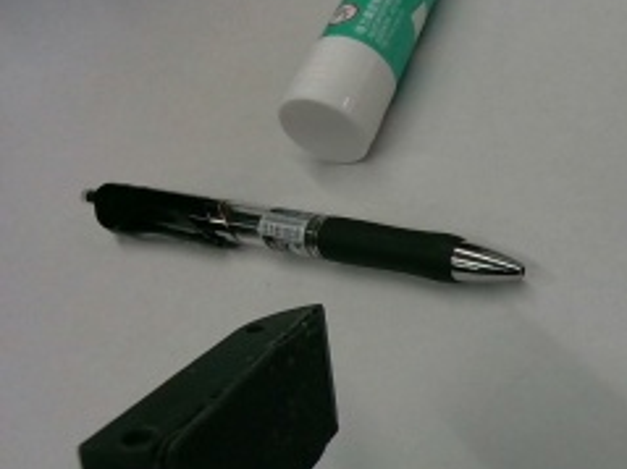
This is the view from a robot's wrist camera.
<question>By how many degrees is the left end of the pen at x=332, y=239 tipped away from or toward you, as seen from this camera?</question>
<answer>44° away from me</answer>
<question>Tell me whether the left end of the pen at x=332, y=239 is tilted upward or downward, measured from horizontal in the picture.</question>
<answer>upward</answer>
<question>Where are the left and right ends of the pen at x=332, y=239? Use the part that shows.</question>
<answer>x=84, y=200 and x=524, y=270</answer>
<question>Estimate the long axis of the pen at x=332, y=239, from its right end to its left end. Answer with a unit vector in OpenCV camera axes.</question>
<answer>[-0.75, -0.11, 0.65]</answer>
